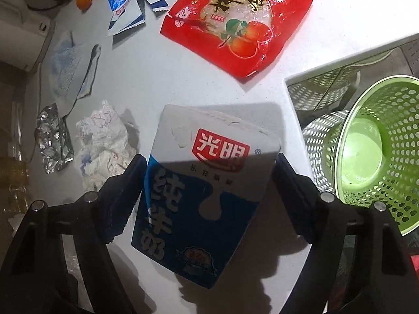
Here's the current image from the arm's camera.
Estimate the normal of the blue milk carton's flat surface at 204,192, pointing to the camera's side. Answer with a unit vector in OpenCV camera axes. (-0.33, 0.16, -0.93)
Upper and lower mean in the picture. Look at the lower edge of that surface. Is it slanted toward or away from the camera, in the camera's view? away
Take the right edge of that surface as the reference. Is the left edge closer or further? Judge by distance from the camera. further
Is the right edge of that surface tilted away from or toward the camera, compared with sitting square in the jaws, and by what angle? 20° toward
